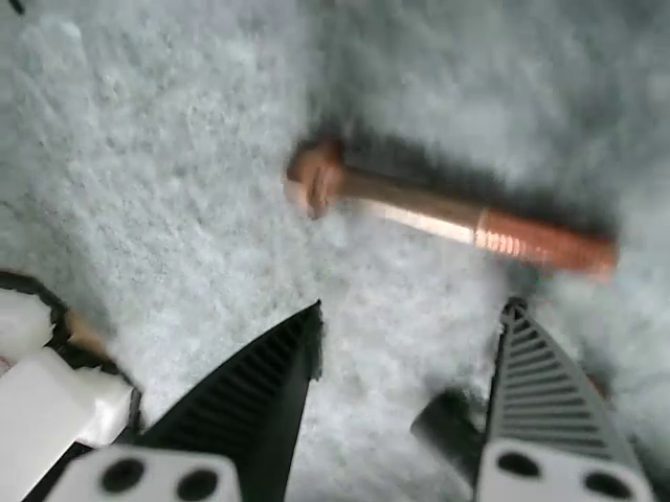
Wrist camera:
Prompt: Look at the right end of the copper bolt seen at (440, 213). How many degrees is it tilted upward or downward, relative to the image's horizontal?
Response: 18 degrees down

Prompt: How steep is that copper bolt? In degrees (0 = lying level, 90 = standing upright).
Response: 4 degrees

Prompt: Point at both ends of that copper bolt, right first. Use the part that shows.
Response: (613, 270) and (289, 162)

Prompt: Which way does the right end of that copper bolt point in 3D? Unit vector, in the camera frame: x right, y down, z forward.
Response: (0.90, 0.34, -0.28)

